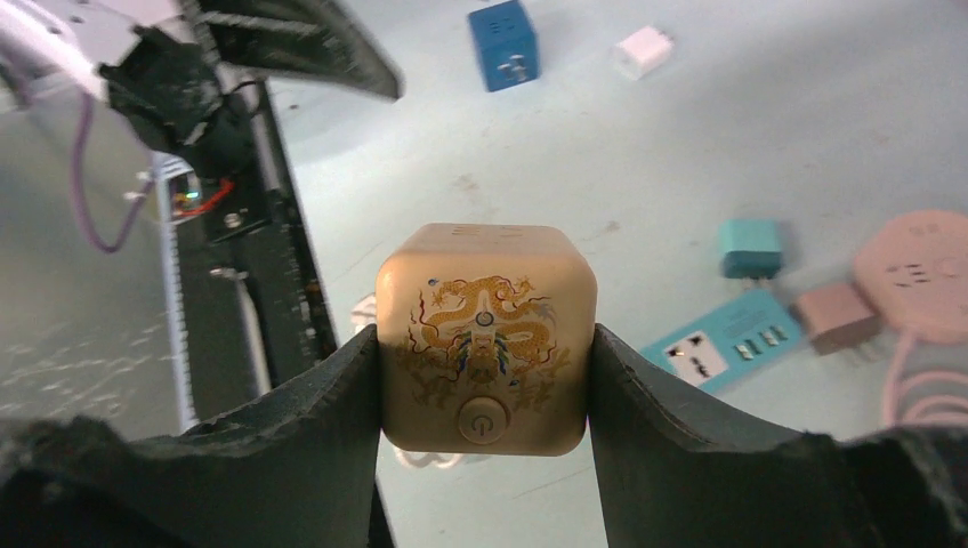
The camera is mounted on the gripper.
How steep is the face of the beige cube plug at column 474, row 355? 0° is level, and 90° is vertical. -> 40 deg
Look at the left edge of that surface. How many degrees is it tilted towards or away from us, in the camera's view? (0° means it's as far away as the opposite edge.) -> away from us by 3 deg
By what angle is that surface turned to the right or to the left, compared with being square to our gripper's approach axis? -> to the left by 1 deg
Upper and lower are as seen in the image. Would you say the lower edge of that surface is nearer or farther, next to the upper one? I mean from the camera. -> farther
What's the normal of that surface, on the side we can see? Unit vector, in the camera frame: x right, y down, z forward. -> x=-0.02, y=0.24, z=-0.97
